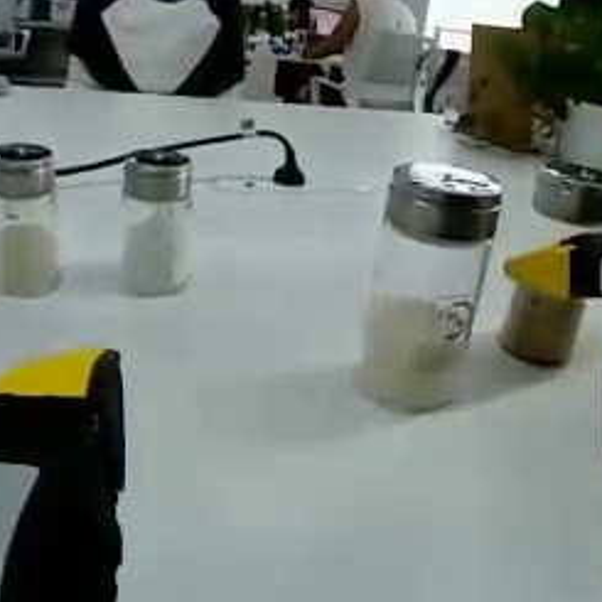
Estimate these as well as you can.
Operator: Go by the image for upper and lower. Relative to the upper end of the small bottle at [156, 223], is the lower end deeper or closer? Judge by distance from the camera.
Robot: Deeper.
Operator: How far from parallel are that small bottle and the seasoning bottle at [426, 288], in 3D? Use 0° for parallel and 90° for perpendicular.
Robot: 1°.
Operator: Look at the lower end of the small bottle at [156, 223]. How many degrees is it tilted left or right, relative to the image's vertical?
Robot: 1° left.
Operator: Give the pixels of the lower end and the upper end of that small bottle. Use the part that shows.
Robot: [156, 297] and [159, 150]
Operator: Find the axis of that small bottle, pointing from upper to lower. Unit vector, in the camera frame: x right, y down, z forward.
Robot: (-0.09, 0.88, 0.47)
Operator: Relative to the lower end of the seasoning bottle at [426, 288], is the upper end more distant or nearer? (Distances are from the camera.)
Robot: Nearer.
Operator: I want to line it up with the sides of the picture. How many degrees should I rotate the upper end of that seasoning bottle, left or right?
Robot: Turn it 12° left.
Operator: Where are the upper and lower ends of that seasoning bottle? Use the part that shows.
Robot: [450, 165] and [399, 409]
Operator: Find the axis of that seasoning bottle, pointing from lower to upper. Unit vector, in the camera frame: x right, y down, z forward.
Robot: (0.10, -0.87, -0.48)
